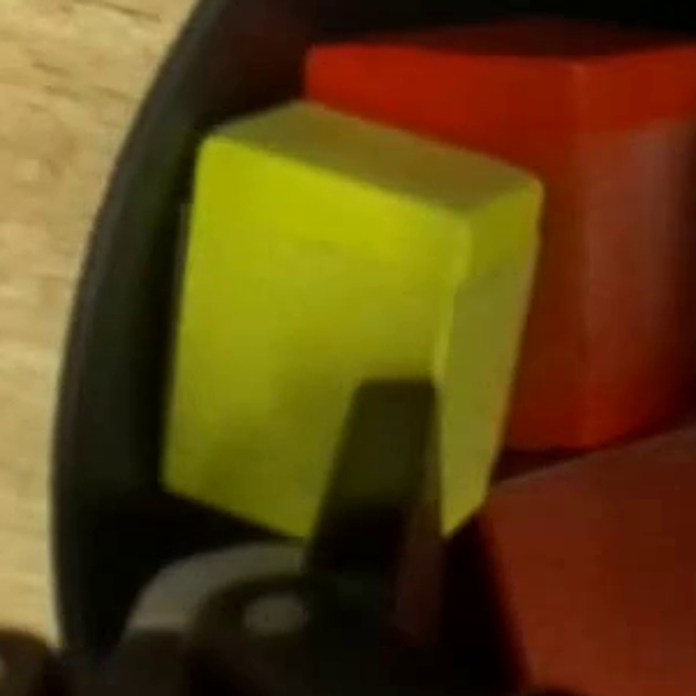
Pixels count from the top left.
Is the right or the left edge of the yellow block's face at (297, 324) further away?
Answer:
left
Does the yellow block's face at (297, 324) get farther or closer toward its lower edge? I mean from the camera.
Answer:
farther
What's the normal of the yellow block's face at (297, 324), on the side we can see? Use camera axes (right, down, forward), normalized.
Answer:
(-0.40, 0.25, -0.88)
